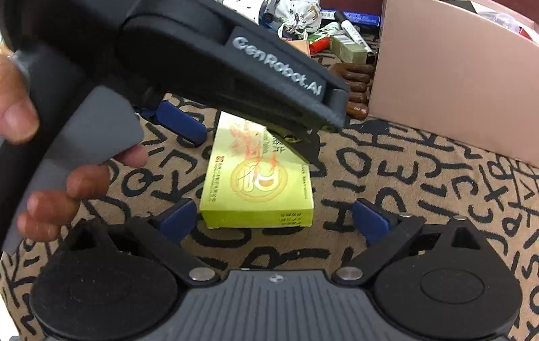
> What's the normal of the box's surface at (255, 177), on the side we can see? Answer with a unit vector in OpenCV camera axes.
(-0.08, -0.64, -0.77)
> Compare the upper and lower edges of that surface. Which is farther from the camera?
Upper.
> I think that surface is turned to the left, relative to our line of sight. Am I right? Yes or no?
Yes.
